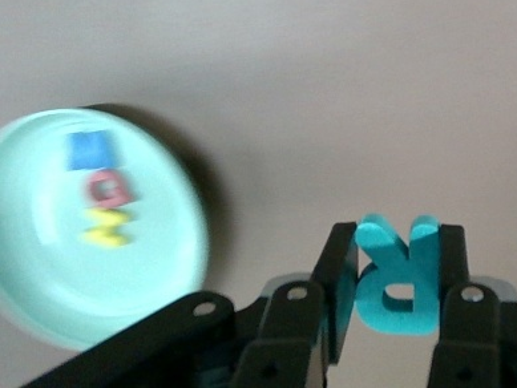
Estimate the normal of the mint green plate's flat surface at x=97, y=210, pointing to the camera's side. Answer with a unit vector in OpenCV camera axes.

(-0.40, 0.34, -0.85)

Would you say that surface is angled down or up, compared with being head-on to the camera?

Down

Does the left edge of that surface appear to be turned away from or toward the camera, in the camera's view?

Away from the camera

